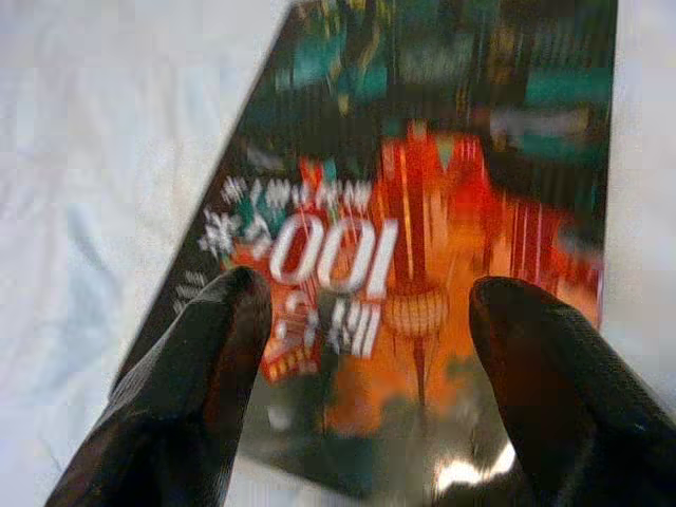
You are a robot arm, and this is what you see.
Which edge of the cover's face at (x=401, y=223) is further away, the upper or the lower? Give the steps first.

Normal (right, down, forward): [-0.36, -0.42, -0.84]
Result: Upper

